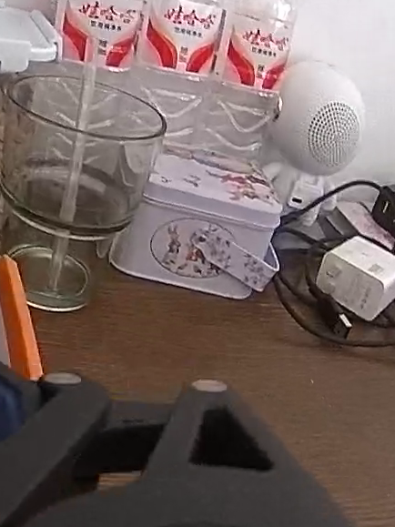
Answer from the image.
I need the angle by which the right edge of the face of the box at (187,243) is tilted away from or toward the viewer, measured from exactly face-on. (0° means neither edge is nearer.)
away from the viewer by 7 deg

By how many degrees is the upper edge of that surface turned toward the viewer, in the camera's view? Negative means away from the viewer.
27

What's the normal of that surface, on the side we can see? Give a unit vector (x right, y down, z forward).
x=0.12, y=0.47, z=-0.87

